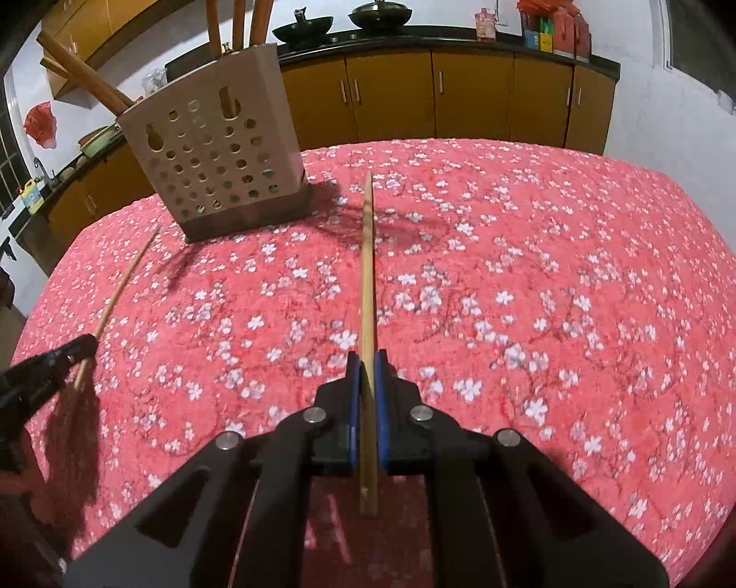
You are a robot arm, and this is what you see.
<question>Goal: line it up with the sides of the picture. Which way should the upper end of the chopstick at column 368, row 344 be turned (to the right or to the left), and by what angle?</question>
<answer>0 degrees</answer>
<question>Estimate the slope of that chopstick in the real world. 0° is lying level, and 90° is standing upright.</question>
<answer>2 degrees</answer>
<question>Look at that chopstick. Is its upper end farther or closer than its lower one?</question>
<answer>farther</answer>
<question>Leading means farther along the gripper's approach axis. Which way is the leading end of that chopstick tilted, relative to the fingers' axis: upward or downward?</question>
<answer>up</answer>
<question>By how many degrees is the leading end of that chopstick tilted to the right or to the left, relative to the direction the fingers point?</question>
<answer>0 degrees</answer>
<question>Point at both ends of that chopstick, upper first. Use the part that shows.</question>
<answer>column 367, row 171 and column 368, row 516</answer>
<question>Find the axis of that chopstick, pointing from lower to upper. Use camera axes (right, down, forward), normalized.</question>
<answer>(0.00, -0.76, 0.65)</answer>
